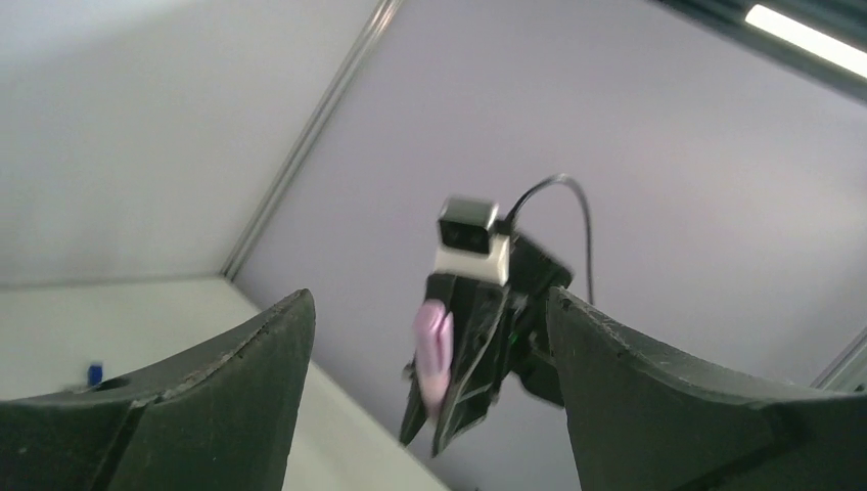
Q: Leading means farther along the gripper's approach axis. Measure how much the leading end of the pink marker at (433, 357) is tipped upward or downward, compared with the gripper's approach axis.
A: Up by 73°.
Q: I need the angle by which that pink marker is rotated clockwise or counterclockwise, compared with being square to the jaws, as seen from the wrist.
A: CW by 1°.
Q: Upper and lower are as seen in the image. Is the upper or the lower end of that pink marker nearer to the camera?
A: Upper.
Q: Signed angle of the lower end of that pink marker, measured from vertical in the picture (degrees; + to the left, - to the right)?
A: 1
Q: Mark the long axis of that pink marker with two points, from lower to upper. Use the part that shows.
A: (432, 418) and (434, 300)
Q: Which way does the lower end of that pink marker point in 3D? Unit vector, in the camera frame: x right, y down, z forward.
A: x=-0.02, y=0.83, z=0.55
